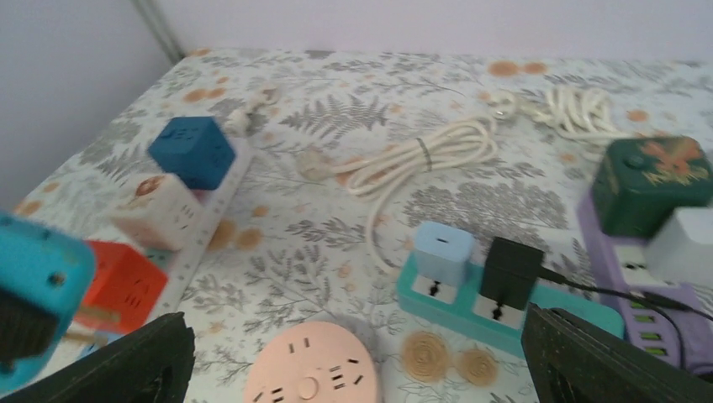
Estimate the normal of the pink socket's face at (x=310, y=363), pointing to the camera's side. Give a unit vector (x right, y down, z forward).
x=-0.19, y=-0.63, z=-0.75
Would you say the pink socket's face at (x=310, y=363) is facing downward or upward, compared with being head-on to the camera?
upward
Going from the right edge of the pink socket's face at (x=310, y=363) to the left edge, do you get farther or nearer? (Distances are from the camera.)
farther
